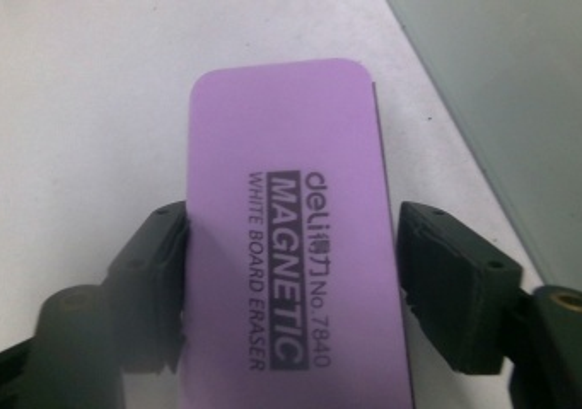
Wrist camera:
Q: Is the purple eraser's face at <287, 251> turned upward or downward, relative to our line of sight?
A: upward
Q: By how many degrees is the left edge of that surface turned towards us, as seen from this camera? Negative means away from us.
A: -3
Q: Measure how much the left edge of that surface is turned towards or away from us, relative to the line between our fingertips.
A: 7 degrees away from us
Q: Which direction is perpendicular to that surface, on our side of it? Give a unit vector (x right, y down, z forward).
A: x=-0.04, y=-0.28, z=-0.96
